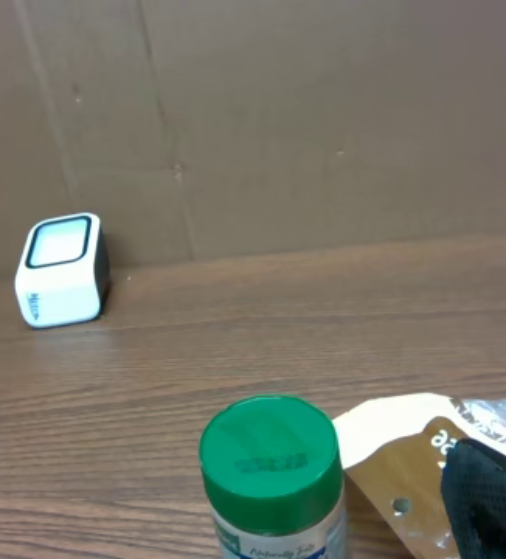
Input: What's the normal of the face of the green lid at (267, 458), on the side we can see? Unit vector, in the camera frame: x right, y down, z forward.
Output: x=-0.11, y=-0.85, z=-0.52
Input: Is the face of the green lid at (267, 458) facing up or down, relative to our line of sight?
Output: up
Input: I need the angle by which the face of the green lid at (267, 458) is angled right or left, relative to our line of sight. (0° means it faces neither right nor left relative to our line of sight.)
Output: 6 degrees left
